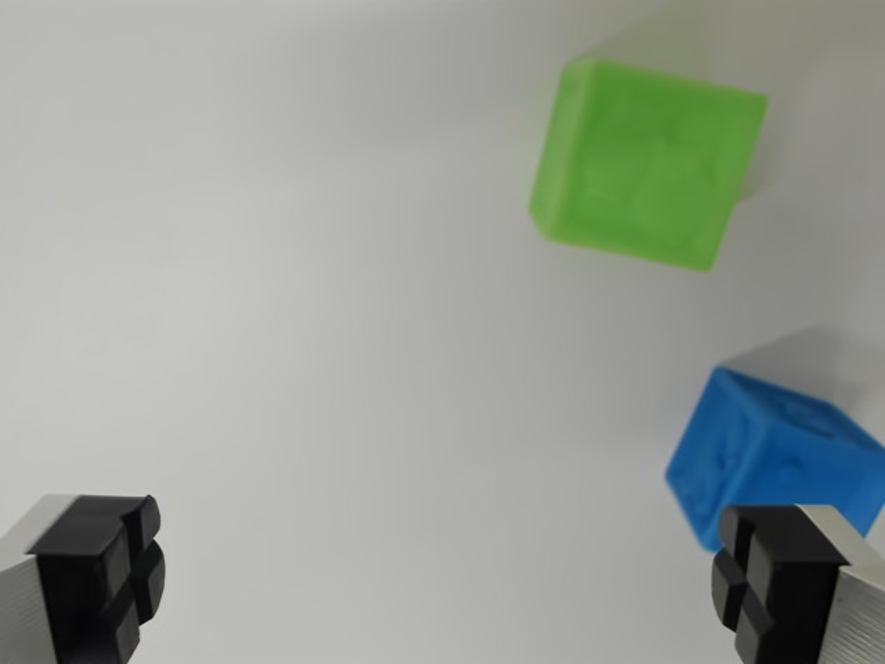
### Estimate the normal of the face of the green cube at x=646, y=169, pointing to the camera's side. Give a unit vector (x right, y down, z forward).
(0.00, 0.28, -0.96)

